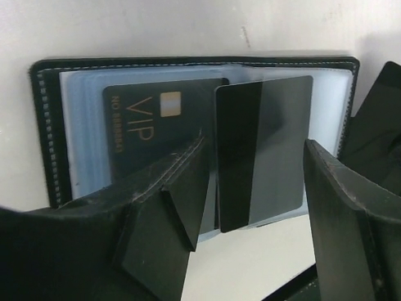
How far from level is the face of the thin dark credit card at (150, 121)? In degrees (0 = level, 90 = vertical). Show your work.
Normal (right, down, forward): [0.33, 0.41, -0.85]
Up: [0.33, 0.46, -0.83]
Result: 3°.
